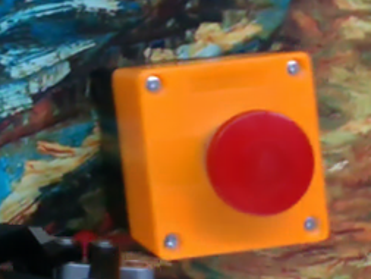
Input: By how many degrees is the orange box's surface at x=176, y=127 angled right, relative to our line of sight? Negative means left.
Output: 23
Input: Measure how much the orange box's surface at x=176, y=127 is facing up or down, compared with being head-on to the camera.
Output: Down by 5 degrees
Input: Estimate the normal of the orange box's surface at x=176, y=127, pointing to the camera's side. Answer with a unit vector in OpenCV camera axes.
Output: [0.39, 0.09, -0.91]
